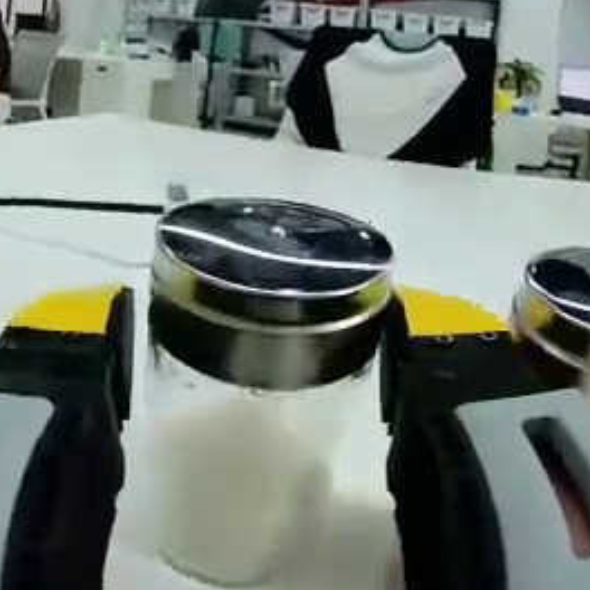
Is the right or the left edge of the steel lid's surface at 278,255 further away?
Right.
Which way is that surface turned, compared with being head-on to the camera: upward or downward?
Up.
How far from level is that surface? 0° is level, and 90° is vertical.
5 degrees.
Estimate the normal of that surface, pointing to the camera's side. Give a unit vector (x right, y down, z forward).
x=0.16, y=-0.82, z=-0.55
